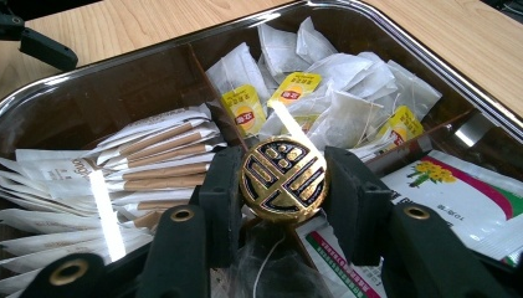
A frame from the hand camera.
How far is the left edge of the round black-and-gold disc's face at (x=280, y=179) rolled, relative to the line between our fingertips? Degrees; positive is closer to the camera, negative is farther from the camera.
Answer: -3
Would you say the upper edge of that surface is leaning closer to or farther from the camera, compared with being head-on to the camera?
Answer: farther
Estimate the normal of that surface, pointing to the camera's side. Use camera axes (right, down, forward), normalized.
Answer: (-0.04, -0.54, -0.84)
